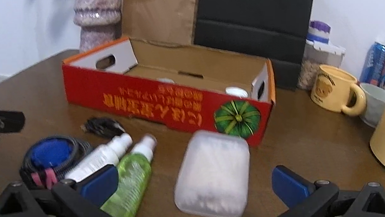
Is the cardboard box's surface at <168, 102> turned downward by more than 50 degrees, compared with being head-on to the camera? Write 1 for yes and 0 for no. 0
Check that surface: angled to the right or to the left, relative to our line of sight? Left
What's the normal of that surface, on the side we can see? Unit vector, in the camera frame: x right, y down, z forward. (-0.27, 0.47, -0.84)
